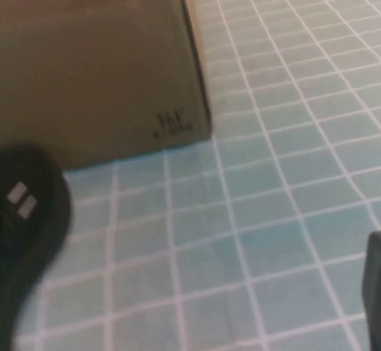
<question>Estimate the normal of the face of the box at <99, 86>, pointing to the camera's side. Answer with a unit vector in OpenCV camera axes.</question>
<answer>[0.05, 0.66, -0.75]</answer>
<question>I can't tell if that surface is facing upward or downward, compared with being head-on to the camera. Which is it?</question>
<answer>Down.</answer>
